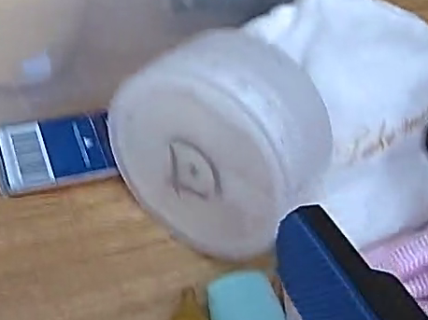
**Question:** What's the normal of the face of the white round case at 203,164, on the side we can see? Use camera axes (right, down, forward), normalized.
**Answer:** [-0.54, 0.53, -0.66]

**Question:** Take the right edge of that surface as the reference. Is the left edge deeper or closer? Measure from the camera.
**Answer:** deeper

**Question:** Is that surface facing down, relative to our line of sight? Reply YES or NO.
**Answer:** YES

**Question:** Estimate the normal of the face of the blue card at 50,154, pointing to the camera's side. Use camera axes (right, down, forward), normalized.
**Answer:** [0.27, -0.54, -0.80]

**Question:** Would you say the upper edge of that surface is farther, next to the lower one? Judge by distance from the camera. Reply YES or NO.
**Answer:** YES

